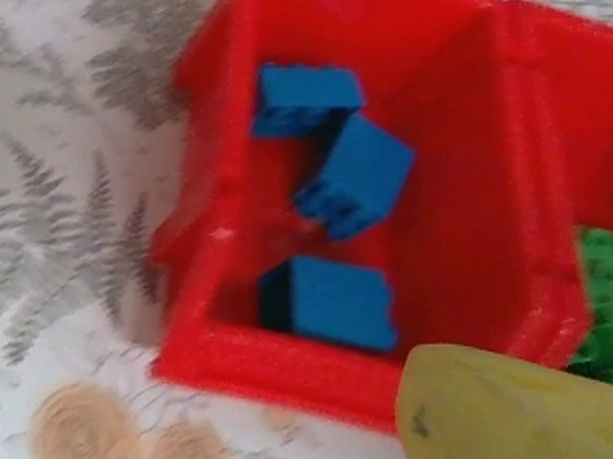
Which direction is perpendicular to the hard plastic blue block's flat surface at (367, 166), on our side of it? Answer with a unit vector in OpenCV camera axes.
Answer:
x=0.47, y=-0.32, z=-0.83
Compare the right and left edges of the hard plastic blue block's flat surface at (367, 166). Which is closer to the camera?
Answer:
Left
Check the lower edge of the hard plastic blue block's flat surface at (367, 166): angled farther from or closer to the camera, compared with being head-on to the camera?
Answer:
Closer
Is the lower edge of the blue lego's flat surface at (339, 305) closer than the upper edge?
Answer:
Yes
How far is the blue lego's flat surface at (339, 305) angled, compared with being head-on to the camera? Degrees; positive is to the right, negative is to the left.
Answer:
31
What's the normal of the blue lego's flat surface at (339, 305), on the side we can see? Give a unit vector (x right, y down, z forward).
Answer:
x=0.47, y=-0.34, z=-0.82
